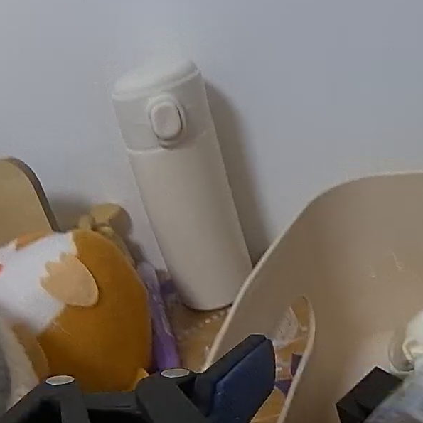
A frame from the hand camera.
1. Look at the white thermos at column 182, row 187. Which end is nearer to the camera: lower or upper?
Upper
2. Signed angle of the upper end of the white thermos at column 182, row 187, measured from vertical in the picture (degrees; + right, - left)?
-16
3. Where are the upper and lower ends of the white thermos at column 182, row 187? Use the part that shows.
column 152, row 64 and column 220, row 308
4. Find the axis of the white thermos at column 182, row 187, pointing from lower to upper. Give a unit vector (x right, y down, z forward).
x=-0.24, y=-0.85, z=-0.48
